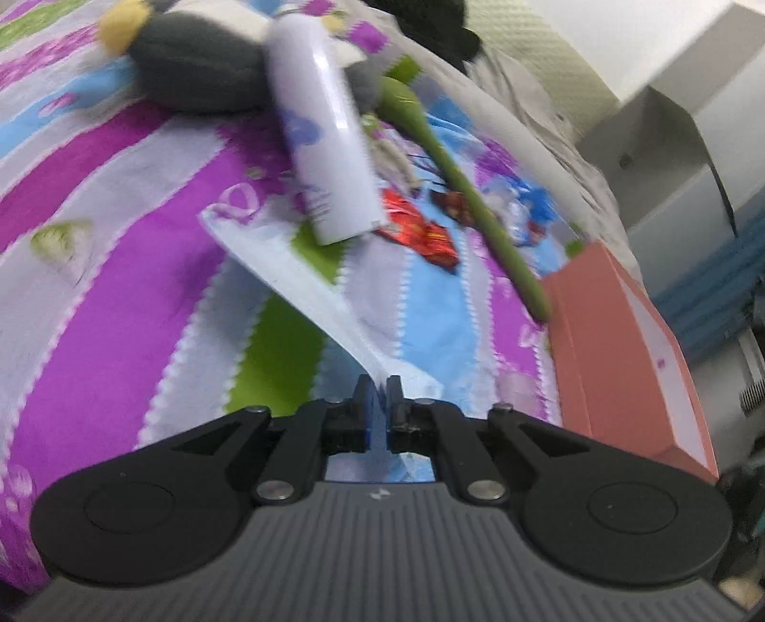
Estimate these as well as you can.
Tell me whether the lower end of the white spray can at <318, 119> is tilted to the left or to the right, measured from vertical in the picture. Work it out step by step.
Ends: lower <354, 236>; upper <284, 5>
Result: to the right

